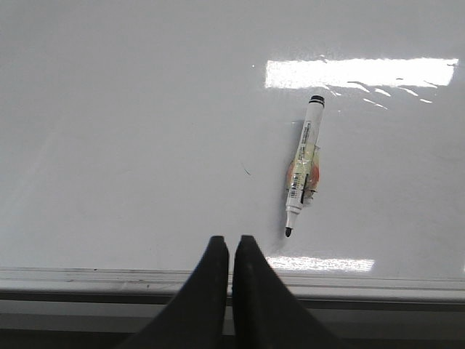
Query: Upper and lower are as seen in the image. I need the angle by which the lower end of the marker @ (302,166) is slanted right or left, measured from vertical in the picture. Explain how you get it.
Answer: Ends: lower (287,236); upper (318,95)
Result: 12 degrees left.
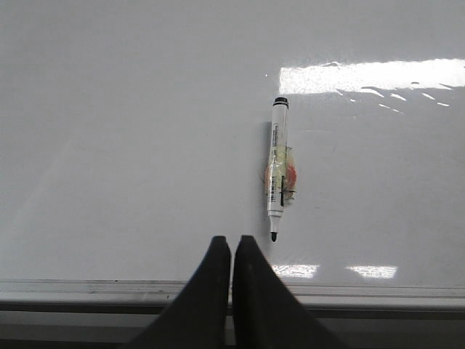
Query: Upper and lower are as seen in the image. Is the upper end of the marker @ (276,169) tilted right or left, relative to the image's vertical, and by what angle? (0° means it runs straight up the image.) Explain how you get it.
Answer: Ends: upper (280,97); lower (272,241)
Result: 3 degrees right.
